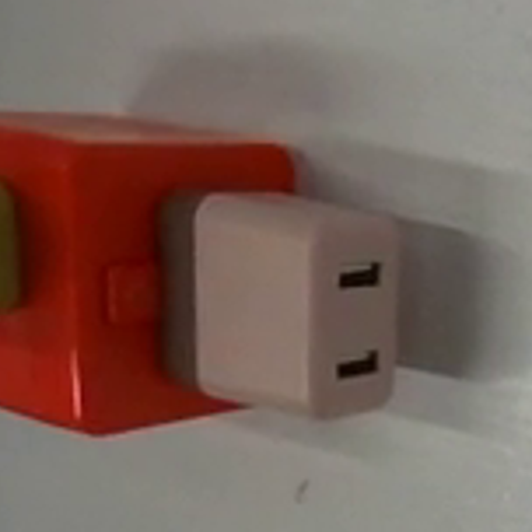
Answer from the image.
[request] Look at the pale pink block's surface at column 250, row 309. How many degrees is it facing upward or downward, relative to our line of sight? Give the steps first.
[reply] Normal (right, down, forward): (-0.68, 0.07, -0.73)
Result: 8 degrees down.
